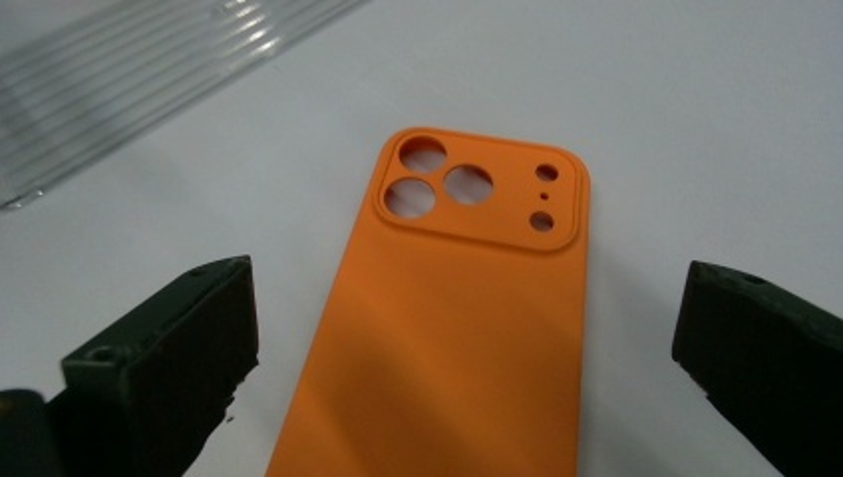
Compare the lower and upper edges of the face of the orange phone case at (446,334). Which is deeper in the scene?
upper
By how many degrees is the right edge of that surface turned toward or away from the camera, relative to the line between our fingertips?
3 degrees toward
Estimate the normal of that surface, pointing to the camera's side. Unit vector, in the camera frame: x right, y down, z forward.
x=-0.04, y=-0.47, z=-0.88
